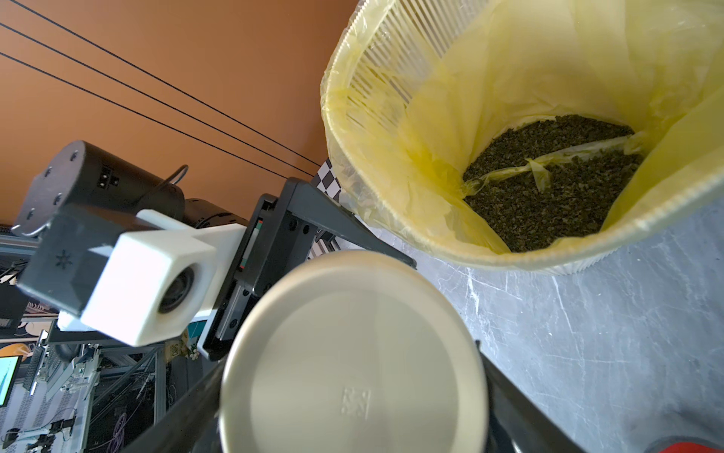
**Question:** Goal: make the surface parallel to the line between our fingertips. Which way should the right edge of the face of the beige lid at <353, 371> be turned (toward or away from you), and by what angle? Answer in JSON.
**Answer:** {"turn": "away", "degrees": 1}

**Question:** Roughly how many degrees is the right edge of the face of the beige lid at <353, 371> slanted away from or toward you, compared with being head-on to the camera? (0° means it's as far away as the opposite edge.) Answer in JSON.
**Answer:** {"direction": "toward", "degrees": 2}

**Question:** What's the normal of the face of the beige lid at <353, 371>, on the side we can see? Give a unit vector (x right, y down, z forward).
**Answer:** [0.00, -0.05, -1.00]

